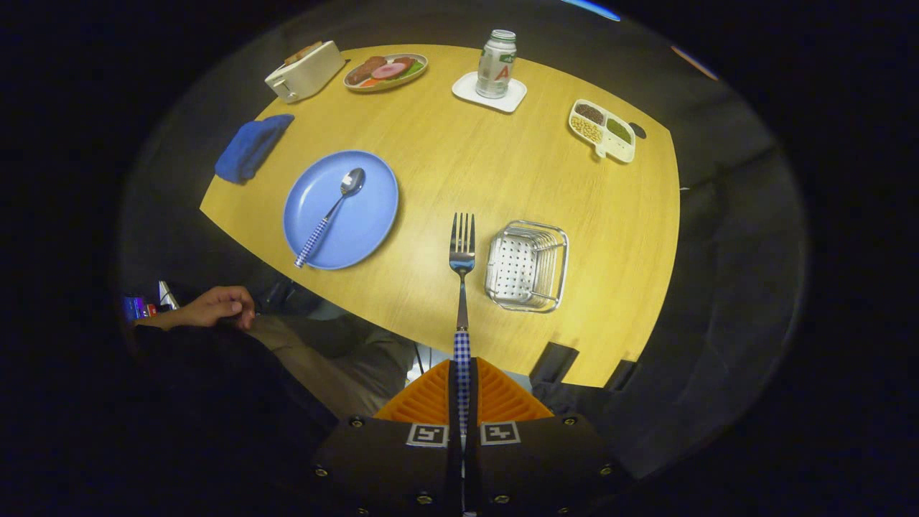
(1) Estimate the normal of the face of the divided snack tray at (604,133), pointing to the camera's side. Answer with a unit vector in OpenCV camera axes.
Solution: [-0.03, -0.03, -1.00]
